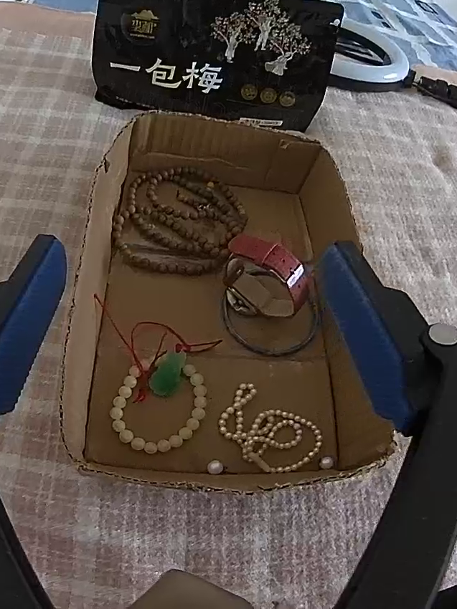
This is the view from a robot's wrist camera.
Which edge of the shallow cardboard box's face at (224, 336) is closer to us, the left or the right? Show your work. Normal (right, down, forward): x=0.22, y=-0.48, z=-0.85
Result: left
